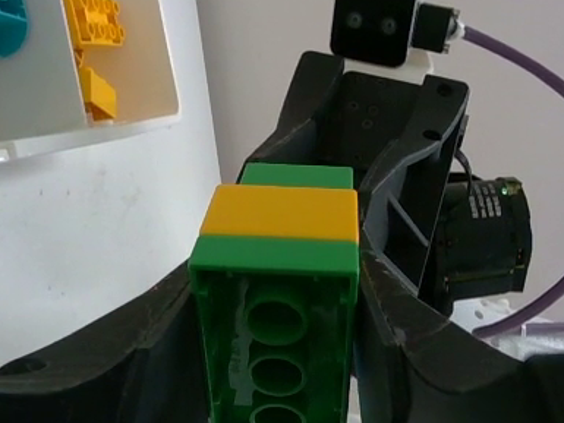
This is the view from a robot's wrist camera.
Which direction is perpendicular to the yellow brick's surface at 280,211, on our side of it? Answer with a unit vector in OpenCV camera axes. [0.01, -0.83, -0.55]
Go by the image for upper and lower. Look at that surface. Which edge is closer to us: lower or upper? The lower edge.
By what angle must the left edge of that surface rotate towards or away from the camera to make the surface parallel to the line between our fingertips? Turn it 3 degrees away from the camera.
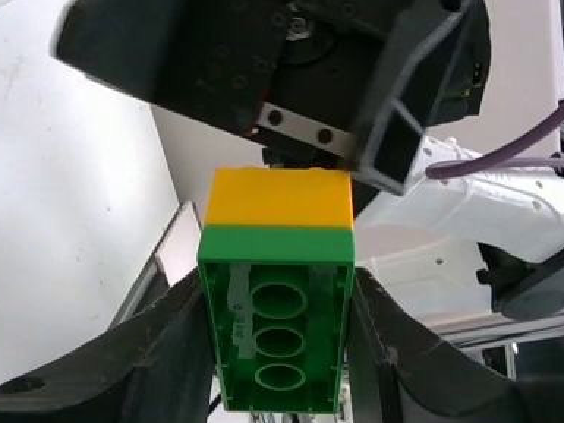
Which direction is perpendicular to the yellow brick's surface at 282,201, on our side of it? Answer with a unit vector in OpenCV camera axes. [-0.02, -0.70, -0.71]
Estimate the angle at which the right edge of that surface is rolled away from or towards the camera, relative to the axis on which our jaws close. 2 degrees away from the camera.
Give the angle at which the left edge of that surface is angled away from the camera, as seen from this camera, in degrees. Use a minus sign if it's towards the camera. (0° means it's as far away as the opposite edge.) 1
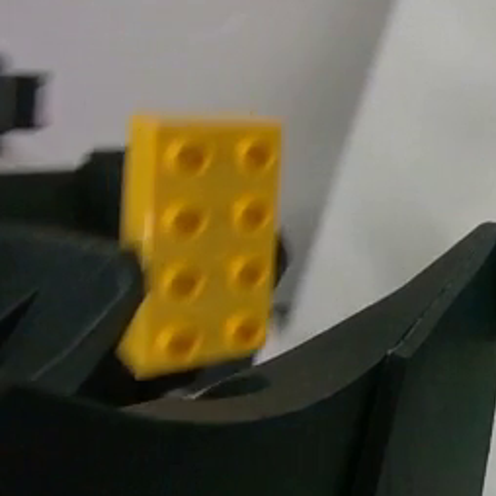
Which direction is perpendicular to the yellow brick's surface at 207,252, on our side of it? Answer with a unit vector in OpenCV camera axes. [0.27, 0.29, -0.92]
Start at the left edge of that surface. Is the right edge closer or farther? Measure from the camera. Farther.
